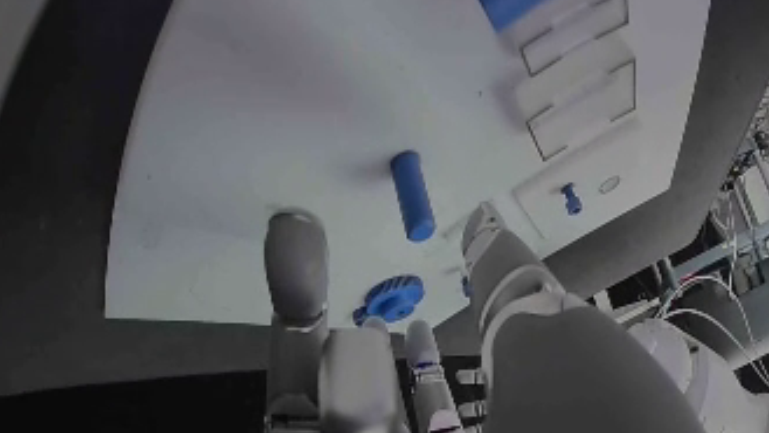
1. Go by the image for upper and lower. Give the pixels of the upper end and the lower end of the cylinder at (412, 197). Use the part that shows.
(401, 152) and (423, 241)
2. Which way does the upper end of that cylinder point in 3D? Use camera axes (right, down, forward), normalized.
(-0.23, -0.83, 0.50)
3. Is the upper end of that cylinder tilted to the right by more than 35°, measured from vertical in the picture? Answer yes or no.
No.
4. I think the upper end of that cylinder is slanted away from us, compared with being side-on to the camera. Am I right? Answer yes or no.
Yes.
